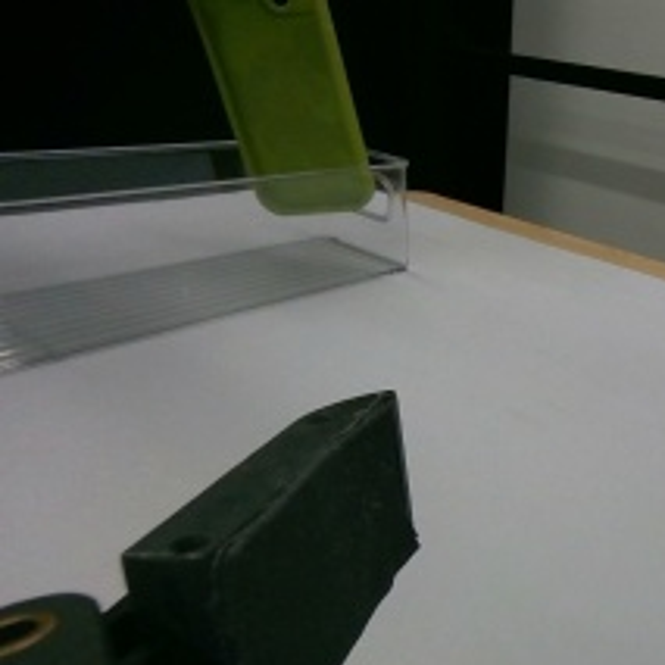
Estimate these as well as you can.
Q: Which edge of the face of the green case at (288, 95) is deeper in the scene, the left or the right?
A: left
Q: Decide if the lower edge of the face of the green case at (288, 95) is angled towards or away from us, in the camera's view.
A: away
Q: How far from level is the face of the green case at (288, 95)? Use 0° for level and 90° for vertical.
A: 87 deg
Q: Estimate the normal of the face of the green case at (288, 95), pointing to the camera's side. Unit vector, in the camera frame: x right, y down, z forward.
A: x=-0.15, y=0.45, z=-0.88
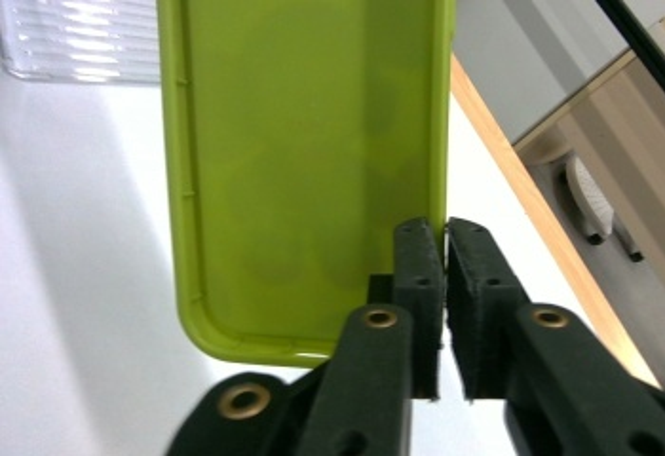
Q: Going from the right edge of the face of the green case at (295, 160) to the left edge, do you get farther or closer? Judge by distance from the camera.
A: farther
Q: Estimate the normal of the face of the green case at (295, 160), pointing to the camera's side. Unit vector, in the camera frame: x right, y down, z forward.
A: x=-0.17, y=0.15, z=-0.97
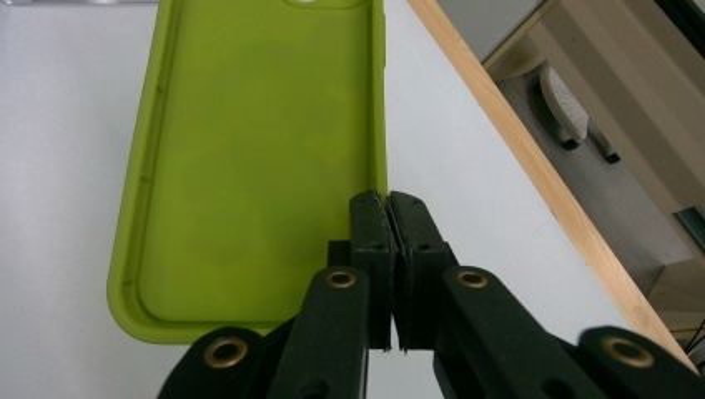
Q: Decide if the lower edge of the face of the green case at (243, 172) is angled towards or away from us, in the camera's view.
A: towards
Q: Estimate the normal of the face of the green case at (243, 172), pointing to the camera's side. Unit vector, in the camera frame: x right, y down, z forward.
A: x=0.05, y=-0.19, z=-0.98
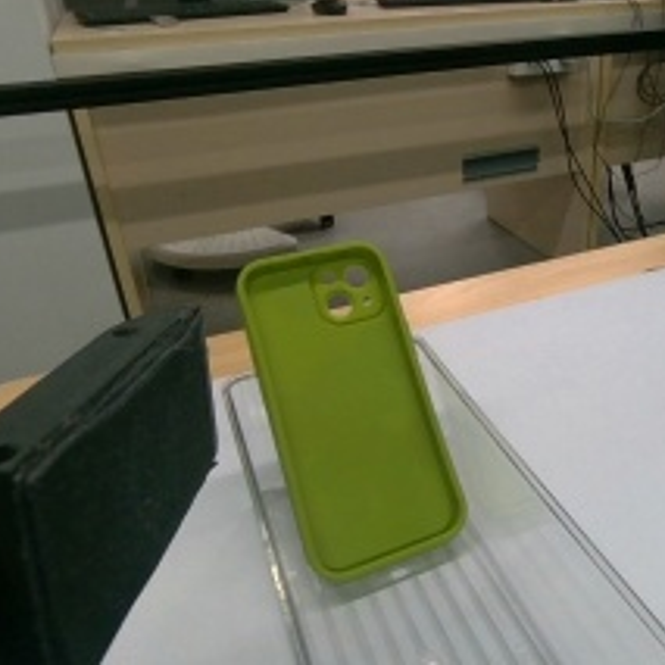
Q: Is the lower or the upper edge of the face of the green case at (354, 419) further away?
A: upper
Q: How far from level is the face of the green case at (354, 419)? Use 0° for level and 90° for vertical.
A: 45 deg
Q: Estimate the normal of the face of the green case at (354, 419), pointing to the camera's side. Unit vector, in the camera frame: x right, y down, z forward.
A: x=0.10, y=-0.29, z=-0.95
